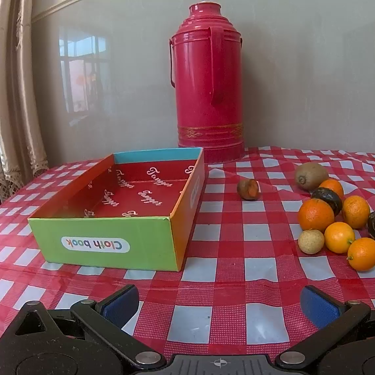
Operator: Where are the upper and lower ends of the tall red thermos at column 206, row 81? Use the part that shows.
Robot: column 200, row 1 and column 213, row 162
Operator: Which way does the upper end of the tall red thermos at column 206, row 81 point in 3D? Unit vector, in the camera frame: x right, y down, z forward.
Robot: [-0.13, -0.91, -0.39]
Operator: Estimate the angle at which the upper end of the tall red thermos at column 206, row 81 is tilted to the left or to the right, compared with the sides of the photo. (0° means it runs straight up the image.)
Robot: left by 4°
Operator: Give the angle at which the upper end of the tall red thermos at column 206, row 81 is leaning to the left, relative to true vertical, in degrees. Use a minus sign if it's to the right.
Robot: 2
